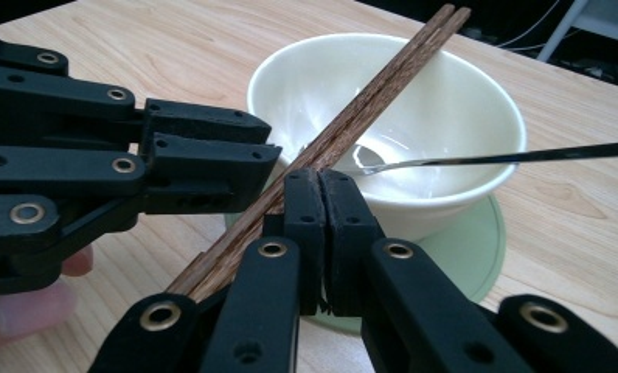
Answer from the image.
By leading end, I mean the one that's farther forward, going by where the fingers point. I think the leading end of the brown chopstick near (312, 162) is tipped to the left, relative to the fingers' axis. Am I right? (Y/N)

N

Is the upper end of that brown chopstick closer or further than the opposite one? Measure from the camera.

further

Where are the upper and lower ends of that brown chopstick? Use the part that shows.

(465, 7) and (175, 300)

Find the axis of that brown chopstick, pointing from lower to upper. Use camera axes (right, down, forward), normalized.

(0.59, -0.63, 0.51)

